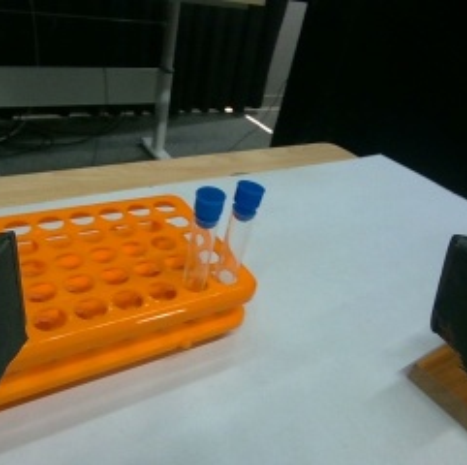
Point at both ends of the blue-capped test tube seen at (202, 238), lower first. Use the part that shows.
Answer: (193, 290) and (212, 187)
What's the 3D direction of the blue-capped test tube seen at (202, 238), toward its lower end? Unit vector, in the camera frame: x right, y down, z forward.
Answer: x=-0.18, y=0.75, z=0.63
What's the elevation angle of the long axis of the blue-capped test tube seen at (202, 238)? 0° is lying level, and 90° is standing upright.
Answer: 83°
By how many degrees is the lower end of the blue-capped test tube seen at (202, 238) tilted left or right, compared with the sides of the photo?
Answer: left by 11°
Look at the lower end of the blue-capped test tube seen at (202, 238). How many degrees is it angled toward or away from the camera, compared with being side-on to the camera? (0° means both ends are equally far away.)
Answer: away by 42°
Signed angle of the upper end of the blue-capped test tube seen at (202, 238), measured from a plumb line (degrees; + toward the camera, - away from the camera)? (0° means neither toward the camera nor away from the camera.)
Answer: 7
